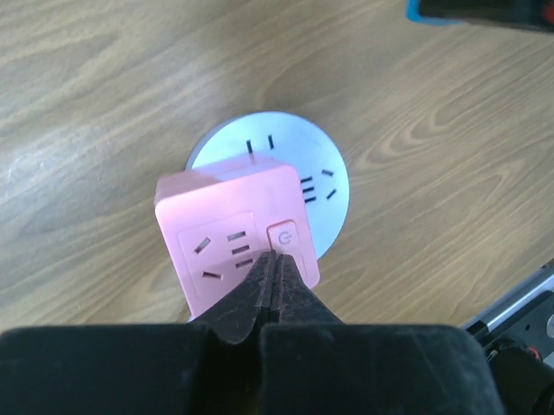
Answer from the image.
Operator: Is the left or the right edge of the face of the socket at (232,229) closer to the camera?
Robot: left
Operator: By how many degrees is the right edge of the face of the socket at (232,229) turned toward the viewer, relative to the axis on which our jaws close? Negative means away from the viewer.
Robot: -19
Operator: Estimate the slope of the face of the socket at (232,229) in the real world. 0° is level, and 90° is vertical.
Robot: 2 degrees
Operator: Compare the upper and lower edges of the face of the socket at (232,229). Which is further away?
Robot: lower
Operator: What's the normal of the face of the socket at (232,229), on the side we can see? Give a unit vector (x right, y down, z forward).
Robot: [0.29, 0.22, -0.93]
